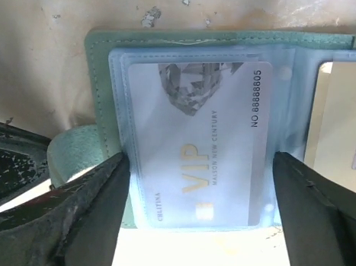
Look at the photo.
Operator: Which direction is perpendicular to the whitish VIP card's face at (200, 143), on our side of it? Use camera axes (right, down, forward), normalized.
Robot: (-0.06, 0.52, -0.85)
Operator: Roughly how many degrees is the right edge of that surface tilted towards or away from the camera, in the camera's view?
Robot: 0 deg
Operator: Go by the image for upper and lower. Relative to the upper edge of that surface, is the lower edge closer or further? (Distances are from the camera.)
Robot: Further
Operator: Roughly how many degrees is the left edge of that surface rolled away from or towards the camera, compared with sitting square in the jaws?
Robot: 1 deg towards the camera
